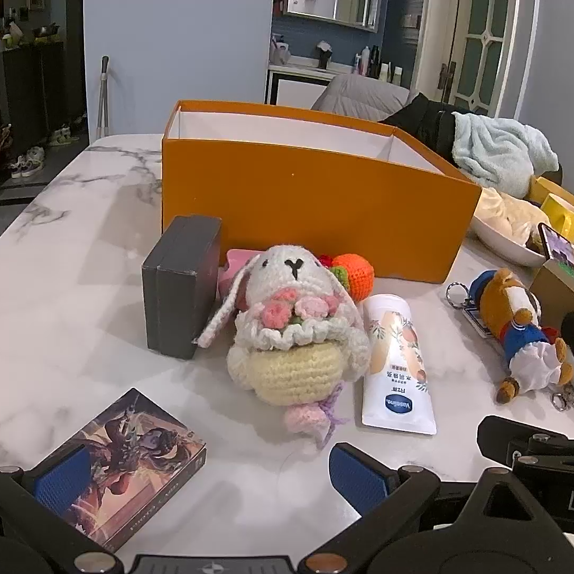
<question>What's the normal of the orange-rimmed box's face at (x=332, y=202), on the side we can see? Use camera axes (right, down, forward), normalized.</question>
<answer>[0.15, 0.59, -0.79]</answer>
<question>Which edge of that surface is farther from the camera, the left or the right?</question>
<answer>Right</answer>
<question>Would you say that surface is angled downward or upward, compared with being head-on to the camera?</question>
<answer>Down</answer>
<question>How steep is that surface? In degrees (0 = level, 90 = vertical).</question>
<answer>90°</answer>
